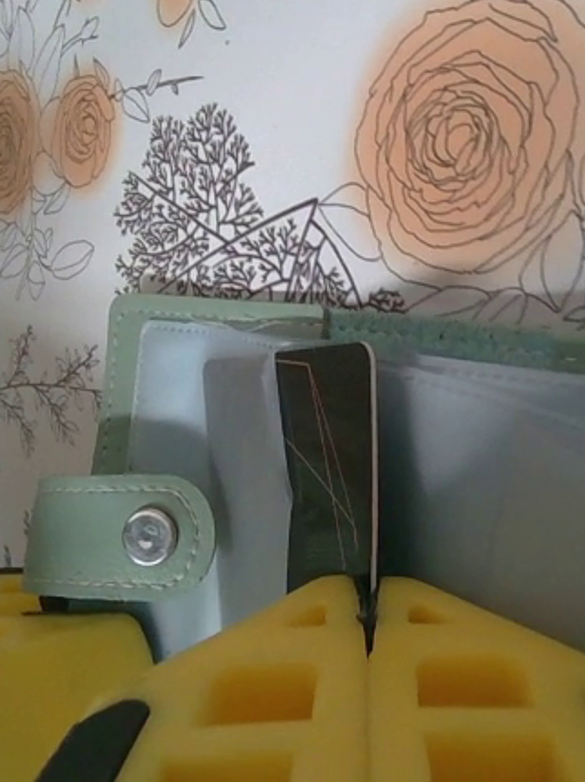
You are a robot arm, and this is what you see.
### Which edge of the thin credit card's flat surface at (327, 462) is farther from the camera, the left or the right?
The left edge.

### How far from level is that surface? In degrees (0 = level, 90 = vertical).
6°.

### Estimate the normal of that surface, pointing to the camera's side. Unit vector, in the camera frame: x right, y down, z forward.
[-0.67, -0.01, -0.75]

